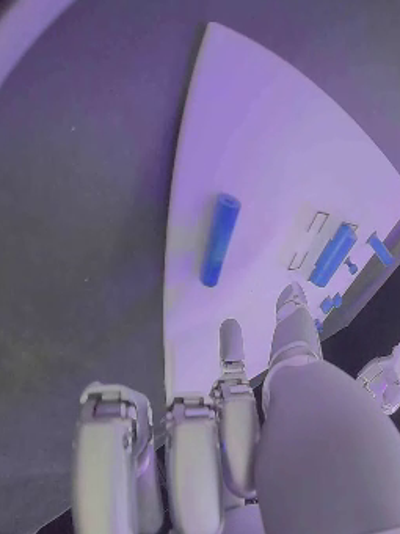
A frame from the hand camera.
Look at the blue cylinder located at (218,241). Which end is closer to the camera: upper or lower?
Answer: Upper.
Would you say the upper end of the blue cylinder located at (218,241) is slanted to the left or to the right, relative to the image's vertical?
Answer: Right.
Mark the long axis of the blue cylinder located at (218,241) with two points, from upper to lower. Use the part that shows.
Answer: (231,195) and (207,286)
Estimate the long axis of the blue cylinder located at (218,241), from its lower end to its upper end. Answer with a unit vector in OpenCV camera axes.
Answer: (0.19, -0.79, -0.58)
